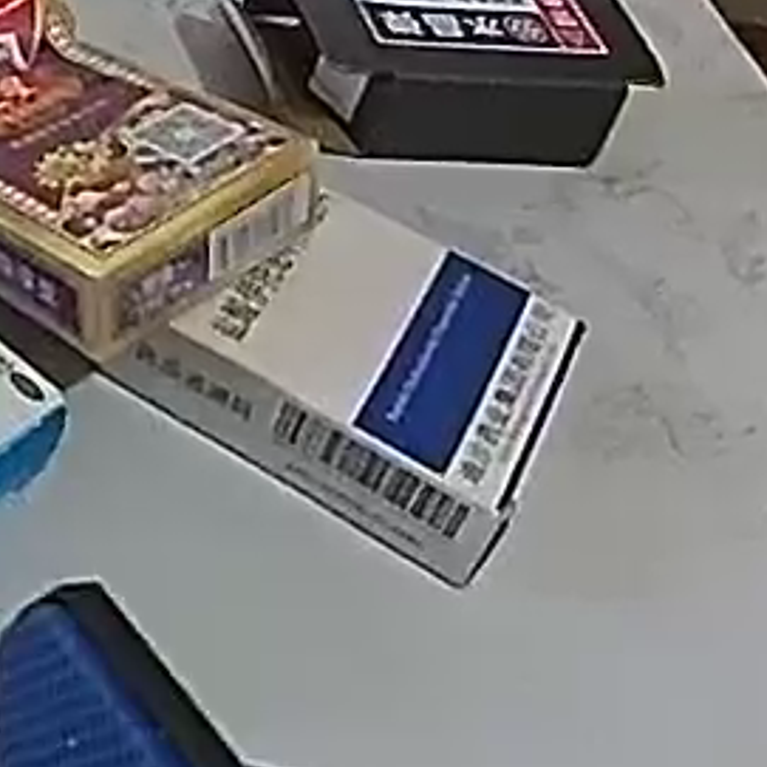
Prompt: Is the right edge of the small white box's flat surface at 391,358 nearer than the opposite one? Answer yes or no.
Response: no

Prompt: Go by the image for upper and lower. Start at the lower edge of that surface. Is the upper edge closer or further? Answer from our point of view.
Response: further

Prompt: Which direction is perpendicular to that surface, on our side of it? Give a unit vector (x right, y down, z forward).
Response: [0.33, -0.68, -0.65]

